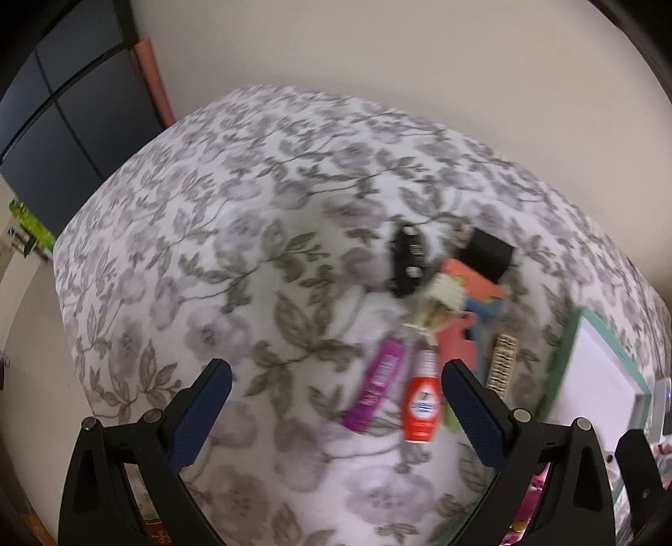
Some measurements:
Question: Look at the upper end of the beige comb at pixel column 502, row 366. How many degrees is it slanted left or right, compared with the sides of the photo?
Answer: right by 10°

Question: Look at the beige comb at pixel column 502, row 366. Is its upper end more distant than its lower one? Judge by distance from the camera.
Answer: yes

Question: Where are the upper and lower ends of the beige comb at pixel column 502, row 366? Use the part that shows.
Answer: column 507, row 333 and column 495, row 399

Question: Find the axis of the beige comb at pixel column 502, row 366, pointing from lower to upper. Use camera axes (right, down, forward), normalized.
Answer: (0.38, -0.81, 0.45)

